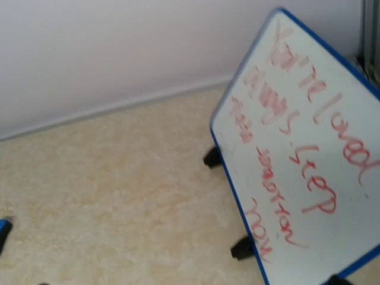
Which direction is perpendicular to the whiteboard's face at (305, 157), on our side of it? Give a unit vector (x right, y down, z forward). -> [-0.90, -0.15, -0.42]
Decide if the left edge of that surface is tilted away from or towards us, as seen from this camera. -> Away.
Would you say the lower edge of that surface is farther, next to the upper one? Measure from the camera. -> Nope.
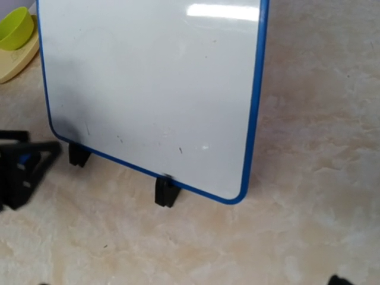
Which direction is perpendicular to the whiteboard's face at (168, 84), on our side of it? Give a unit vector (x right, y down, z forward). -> [-0.53, 0.34, -0.77]
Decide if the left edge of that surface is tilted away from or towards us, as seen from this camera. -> Away.
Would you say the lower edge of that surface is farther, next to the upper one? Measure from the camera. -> Yep.
